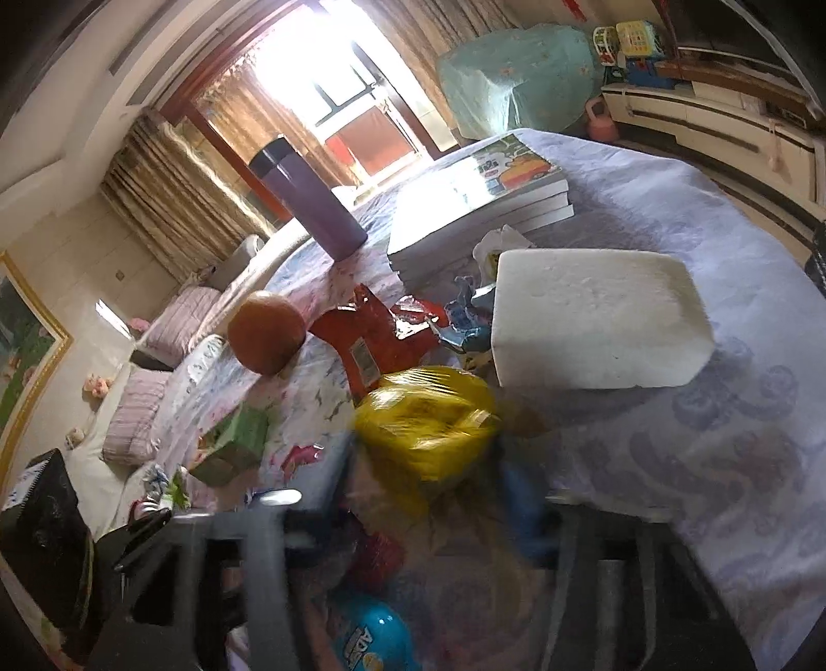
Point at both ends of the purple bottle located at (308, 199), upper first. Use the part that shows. (264, 147) and (352, 253)
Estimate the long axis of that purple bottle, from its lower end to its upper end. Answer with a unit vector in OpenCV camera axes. x=-0.55, y=-0.66, z=-0.51
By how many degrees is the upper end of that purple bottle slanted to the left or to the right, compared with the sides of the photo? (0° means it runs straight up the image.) To the left by 40 degrees
